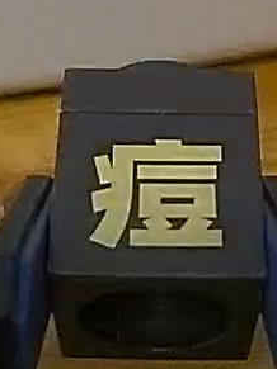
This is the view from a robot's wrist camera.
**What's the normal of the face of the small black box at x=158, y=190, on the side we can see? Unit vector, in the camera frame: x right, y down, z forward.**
x=-0.02, y=-0.58, z=-0.82

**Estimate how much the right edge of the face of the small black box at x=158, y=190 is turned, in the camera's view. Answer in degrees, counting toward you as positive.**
0

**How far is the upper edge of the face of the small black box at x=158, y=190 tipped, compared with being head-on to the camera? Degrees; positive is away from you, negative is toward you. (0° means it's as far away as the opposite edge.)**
35

